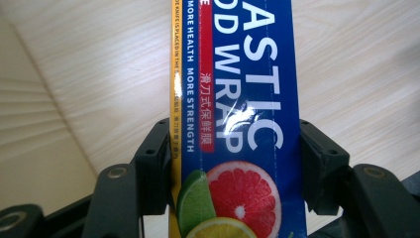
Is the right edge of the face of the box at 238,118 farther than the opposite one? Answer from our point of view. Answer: Yes.
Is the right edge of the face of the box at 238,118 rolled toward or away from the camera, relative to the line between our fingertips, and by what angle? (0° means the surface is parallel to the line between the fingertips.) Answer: Away by 7 degrees.
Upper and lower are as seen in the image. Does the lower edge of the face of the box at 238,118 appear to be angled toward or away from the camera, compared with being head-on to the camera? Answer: Toward.
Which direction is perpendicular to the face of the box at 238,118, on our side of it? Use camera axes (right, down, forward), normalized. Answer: [0.12, -0.19, -0.97]
